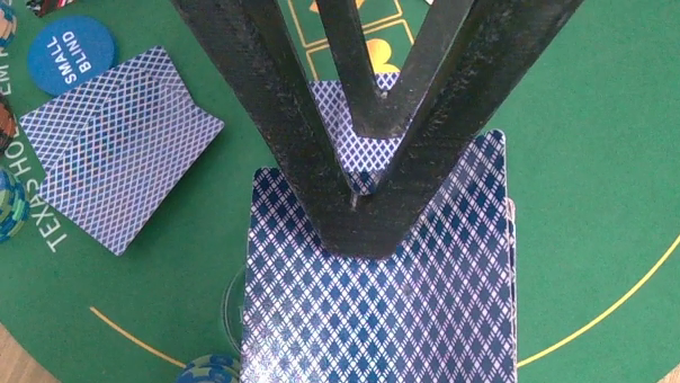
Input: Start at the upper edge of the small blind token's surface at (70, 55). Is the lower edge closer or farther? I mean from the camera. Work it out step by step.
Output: Normal (right, down, forward): (-0.10, -0.36, -0.93)
Result: closer
